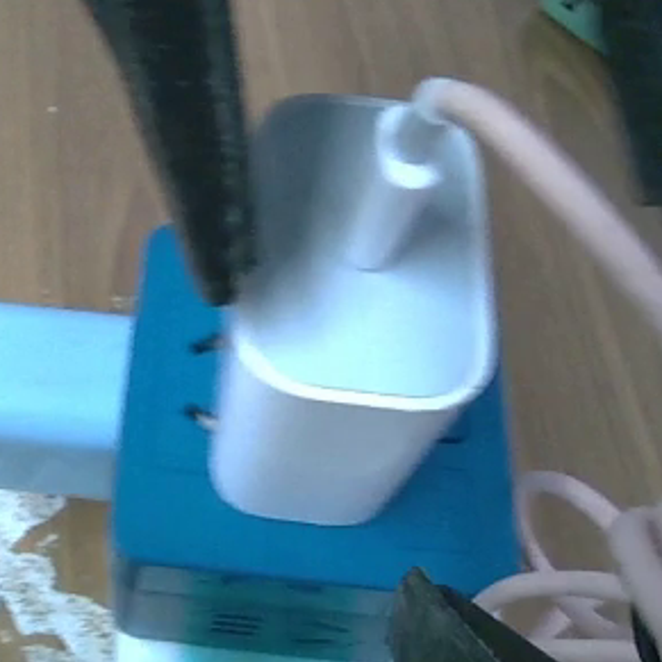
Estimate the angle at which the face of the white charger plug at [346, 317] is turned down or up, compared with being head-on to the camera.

up by 30 deg

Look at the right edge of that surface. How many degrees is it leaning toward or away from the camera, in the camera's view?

away by 14 deg

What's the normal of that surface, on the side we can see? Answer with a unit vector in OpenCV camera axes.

[0.20, -0.47, -0.86]

